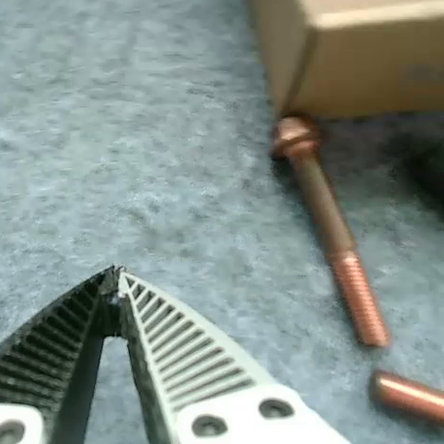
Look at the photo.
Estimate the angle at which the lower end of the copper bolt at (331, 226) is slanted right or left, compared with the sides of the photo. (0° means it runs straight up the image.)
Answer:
Right by 21°
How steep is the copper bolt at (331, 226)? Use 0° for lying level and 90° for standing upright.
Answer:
5°
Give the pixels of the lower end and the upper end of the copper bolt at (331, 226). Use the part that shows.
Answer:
(378, 347) and (288, 116)
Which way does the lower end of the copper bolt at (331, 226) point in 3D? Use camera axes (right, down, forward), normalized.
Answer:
[0.31, 0.94, -0.12]
